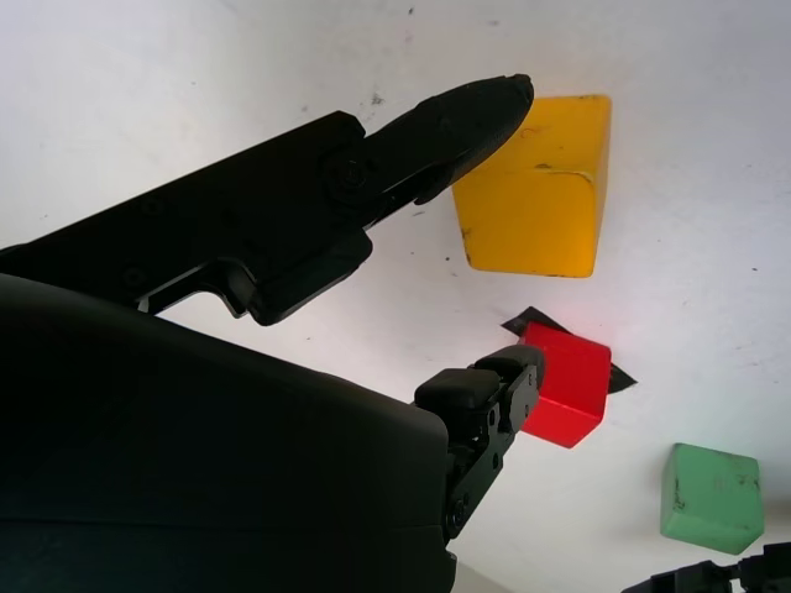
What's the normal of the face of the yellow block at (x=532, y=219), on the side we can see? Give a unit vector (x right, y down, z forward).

[-0.39, 0.71, -0.59]

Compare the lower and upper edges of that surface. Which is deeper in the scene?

the lower edge

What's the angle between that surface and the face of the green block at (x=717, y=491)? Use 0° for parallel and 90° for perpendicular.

88°

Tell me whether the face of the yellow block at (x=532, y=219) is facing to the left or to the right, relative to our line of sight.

to the left

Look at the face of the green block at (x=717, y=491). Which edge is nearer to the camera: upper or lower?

the lower edge

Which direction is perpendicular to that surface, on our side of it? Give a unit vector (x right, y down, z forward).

[-0.21, -0.66, -0.72]

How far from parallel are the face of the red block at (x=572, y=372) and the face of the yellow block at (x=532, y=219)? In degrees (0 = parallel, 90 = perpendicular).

89°

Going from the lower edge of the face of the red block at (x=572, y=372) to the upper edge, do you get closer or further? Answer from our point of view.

further

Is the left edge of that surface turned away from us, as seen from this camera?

no

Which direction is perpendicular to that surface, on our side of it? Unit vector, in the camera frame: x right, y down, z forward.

[0.07, -0.60, -0.80]

